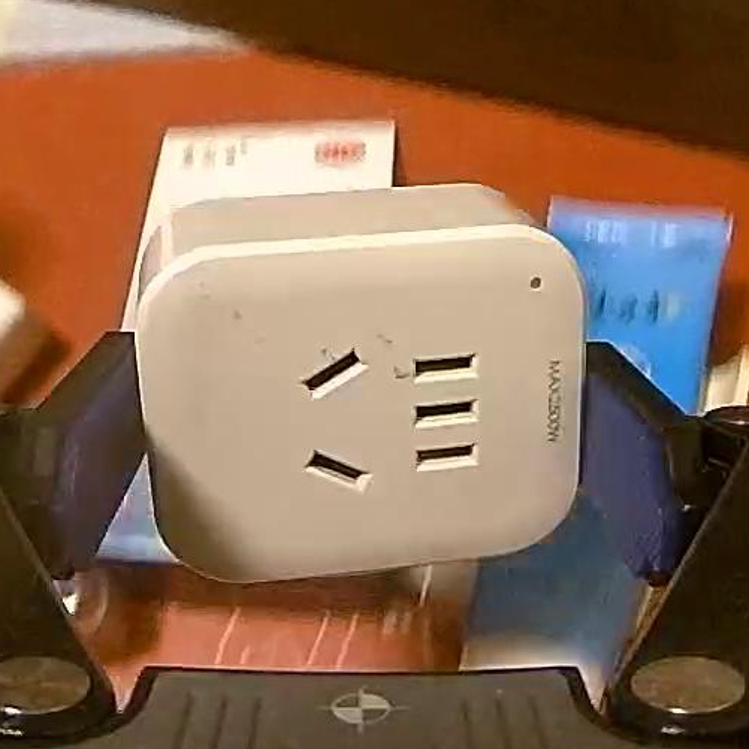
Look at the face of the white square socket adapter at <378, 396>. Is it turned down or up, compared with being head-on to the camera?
Down
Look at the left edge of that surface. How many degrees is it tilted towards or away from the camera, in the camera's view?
6 degrees towards the camera
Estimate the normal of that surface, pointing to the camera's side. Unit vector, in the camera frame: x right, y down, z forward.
x=0.09, y=0.39, z=-0.92
